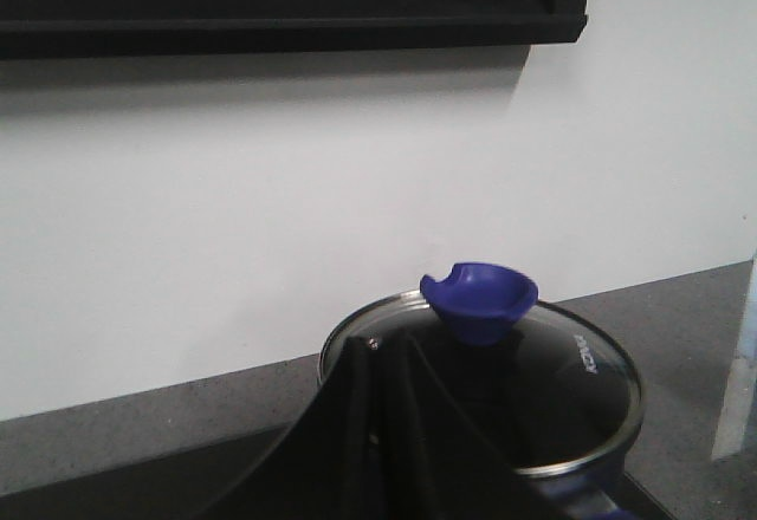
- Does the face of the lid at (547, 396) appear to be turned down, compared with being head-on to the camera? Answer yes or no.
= no
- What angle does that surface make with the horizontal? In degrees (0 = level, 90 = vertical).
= 2 degrees
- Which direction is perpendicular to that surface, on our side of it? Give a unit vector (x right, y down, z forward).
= [0.01, -0.91, -0.41]
